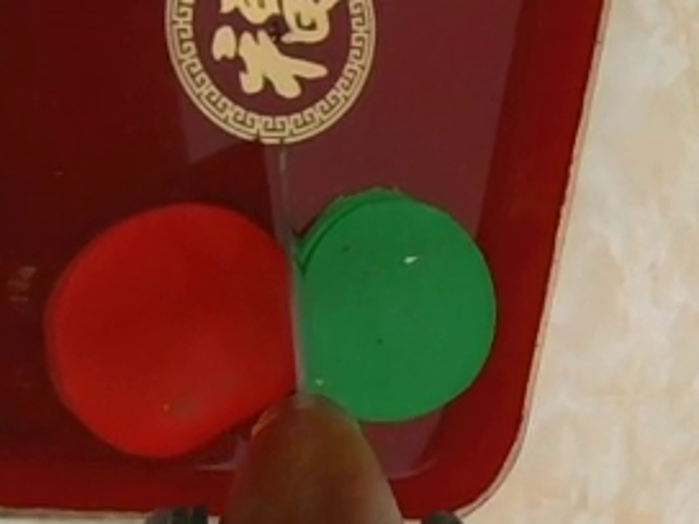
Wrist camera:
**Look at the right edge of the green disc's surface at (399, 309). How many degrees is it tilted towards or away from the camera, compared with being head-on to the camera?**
away by 30°

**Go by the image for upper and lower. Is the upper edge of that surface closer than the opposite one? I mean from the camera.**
yes

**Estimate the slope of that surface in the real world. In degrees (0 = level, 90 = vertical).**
2°

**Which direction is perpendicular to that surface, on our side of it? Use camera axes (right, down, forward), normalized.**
[0.45, 0.09, -0.89]

